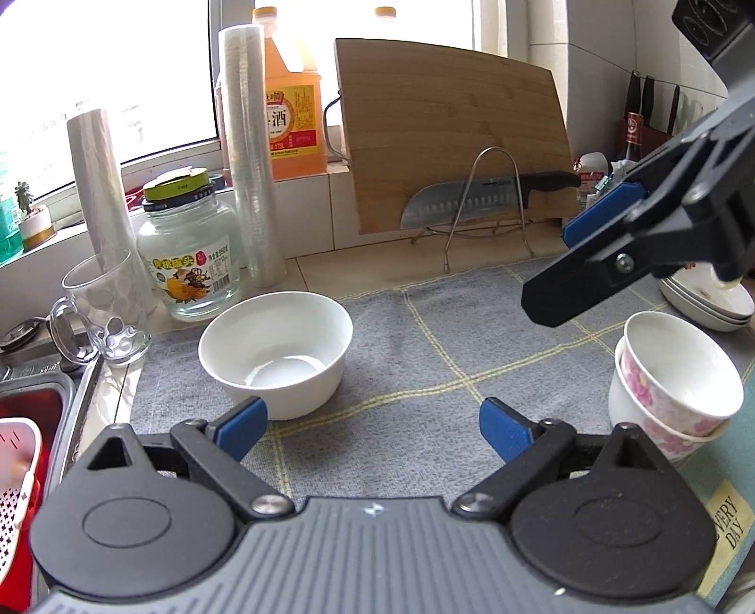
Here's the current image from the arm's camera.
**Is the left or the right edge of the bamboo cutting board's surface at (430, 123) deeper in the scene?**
the right edge

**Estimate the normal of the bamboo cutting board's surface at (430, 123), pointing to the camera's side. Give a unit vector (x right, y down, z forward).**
[0.30, 0.14, -0.94]

